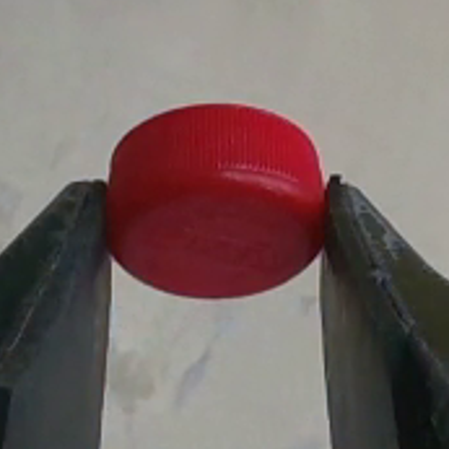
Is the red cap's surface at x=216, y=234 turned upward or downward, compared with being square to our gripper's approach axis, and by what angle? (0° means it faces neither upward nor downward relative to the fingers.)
4 deg up
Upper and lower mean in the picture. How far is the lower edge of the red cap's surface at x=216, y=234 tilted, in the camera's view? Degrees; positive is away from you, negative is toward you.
55
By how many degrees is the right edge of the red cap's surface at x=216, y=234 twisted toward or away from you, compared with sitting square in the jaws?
2 deg away
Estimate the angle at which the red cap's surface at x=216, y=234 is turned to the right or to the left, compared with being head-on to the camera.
3 deg right
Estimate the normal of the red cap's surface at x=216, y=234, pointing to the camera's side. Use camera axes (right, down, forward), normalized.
(0.04, 0.81, -0.59)
